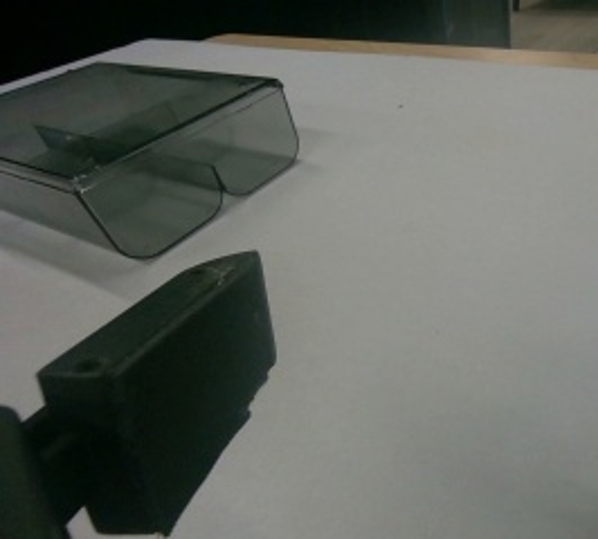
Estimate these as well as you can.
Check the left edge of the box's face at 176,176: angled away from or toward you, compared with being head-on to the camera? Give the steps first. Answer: Normal (right, down, forward): (0.74, 0.25, -0.63)
Result: Toward.
